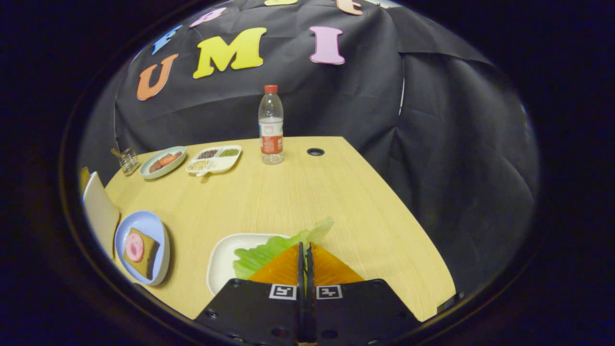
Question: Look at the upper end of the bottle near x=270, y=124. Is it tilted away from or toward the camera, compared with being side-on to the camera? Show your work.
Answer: Ends: upper x=270, y=85; lower x=273, y=164
Axis, lower to upper (right, down, forward): [0.03, -0.86, -0.50]
Result: toward the camera

